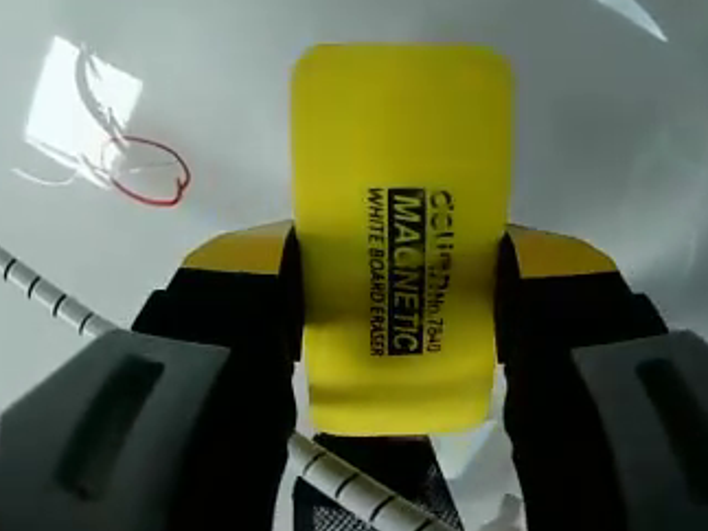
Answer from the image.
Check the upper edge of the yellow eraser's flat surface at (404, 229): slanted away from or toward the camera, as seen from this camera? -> toward
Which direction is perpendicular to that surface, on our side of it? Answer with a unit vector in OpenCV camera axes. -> [-0.05, 0.36, -0.93]
